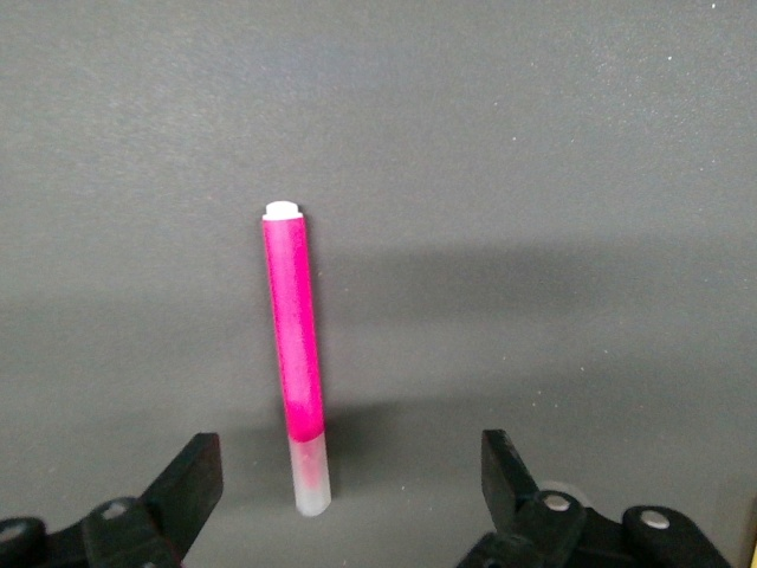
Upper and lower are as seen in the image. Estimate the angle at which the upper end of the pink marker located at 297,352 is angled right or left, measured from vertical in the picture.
left by 6 degrees
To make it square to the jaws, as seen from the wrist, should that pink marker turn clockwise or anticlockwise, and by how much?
turn it clockwise by 2 degrees
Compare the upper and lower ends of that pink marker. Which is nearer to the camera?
the upper end
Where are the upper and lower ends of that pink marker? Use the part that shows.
282,201 and 314,515
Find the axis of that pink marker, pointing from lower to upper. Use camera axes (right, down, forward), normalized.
(-0.05, -0.98, -0.21)
